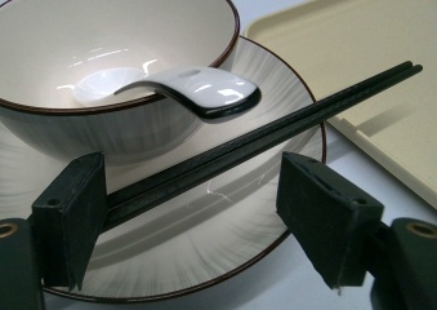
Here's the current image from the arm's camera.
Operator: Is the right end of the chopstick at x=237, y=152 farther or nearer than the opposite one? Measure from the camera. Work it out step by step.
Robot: Ends: right x=420, y=64; left x=98, y=218
Axis, left to right (right, down, forward): x=0.80, y=-0.38, z=0.47
Result: farther
